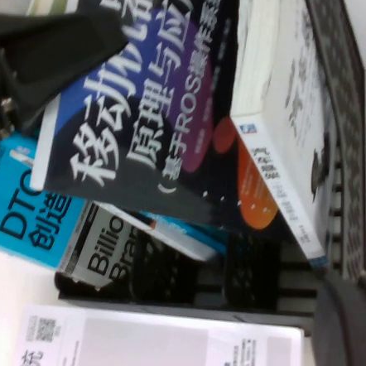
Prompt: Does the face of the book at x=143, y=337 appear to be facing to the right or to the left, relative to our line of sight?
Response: left

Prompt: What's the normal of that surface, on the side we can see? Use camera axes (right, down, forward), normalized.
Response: (-0.45, -0.35, -0.82)

